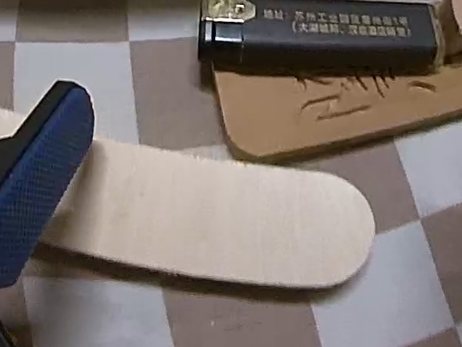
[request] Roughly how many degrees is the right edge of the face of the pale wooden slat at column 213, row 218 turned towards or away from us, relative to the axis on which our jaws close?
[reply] 11 degrees away.
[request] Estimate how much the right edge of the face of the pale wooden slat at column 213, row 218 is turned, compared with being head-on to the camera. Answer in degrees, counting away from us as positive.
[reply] 3
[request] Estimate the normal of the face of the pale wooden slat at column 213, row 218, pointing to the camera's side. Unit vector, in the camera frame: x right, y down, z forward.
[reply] (0.09, -0.20, -0.98)
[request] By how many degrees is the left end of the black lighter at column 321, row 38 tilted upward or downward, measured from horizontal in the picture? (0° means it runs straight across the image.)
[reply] 0 degrees.
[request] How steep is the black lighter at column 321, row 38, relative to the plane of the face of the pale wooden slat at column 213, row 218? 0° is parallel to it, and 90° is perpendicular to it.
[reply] 3 degrees.
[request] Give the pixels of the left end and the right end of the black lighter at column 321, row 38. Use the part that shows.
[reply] column 198, row 35 and column 444, row 36
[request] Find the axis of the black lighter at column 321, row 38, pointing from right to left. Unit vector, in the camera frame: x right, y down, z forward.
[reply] (-1.00, 0.00, -0.05)
